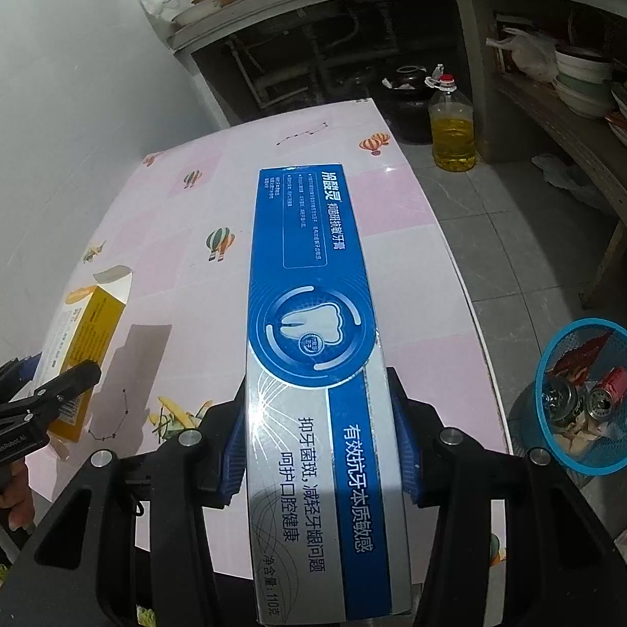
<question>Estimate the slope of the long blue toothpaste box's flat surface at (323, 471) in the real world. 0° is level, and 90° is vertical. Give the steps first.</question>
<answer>Normal (right, down, forward): [-0.04, -0.55, -0.83]
Up: [-0.32, -0.51, -0.80]
Result: 16 degrees</answer>
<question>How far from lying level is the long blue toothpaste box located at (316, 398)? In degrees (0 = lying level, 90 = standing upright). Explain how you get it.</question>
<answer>Ends: lower (343, 622); upper (294, 166)
Axis, upper to lower (right, down, forward): [0.09, 0.86, -0.51]
Up: [-0.32, -0.51, -0.80]
Result: 4 degrees</answer>
